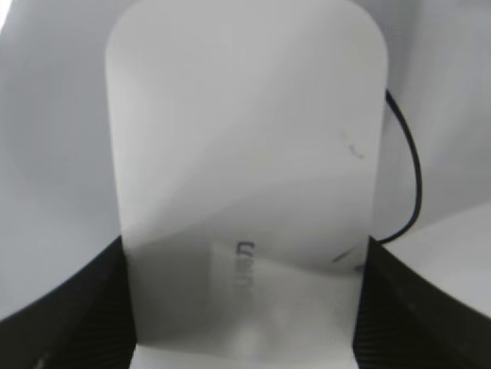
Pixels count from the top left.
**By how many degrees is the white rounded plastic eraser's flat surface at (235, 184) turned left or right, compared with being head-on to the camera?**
left by 4°

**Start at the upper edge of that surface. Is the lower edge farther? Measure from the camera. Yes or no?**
yes

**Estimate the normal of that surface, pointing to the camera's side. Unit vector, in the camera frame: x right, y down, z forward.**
[-0.04, 0.27, -0.96]

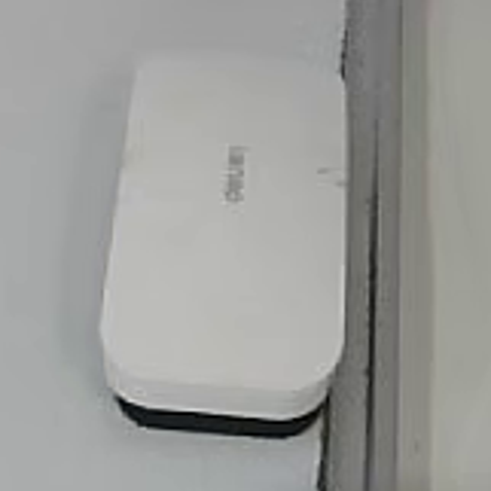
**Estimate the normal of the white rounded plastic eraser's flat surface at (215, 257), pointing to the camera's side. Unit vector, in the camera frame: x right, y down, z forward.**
[0.05, -0.72, -0.69]

